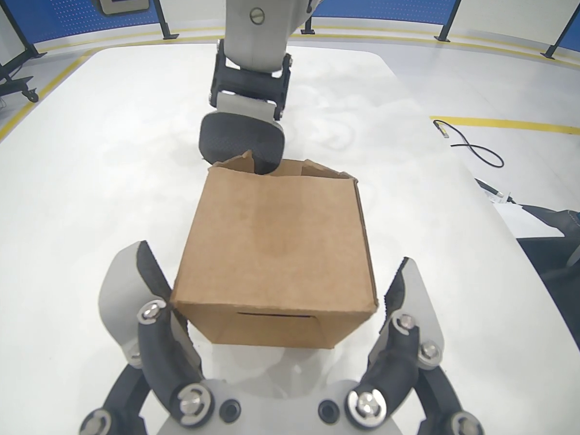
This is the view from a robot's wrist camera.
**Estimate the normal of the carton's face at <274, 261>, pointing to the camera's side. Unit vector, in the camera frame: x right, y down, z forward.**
x=0.08, y=-0.62, z=-0.78

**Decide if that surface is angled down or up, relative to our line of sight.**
up

